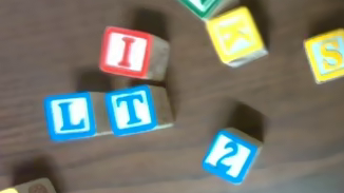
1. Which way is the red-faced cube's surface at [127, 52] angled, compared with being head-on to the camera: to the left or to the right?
left
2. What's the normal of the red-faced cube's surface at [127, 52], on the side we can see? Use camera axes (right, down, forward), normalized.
[-0.34, 0.01, -0.94]
